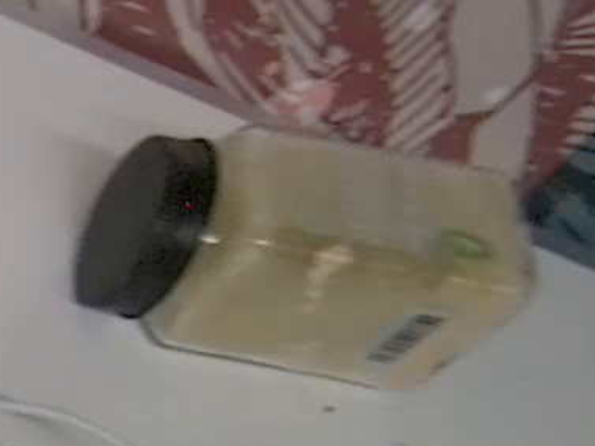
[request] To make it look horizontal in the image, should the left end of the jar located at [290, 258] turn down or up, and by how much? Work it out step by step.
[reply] Ends: left [91, 212]; right [520, 310]
Result: Turn it 13 degrees down.
